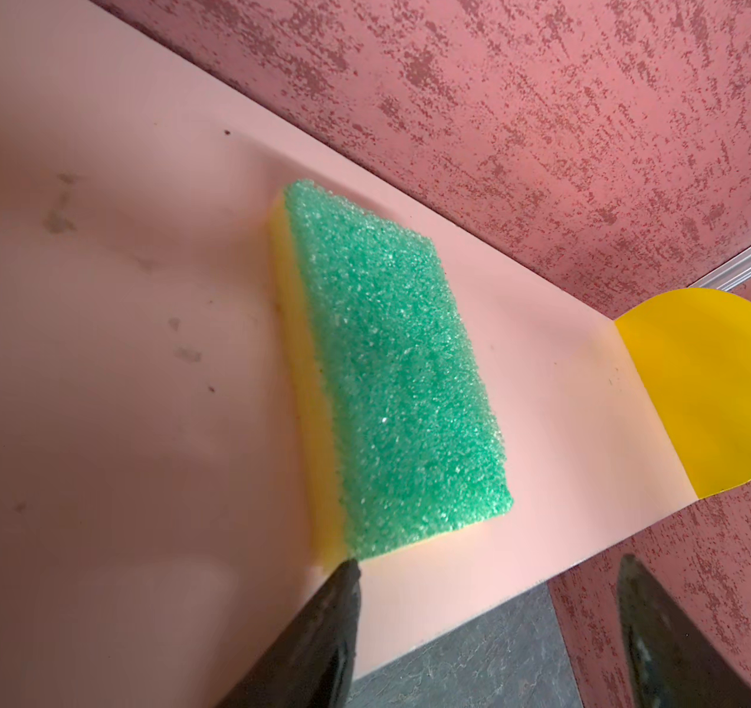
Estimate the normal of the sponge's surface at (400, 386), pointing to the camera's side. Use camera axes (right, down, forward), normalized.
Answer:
[0.55, -0.46, -0.70]
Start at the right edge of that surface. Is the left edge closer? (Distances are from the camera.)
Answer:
yes
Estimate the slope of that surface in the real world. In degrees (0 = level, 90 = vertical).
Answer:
2 degrees
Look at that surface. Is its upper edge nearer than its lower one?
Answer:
no
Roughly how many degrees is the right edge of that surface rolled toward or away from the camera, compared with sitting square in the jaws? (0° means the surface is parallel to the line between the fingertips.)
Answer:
45 degrees away
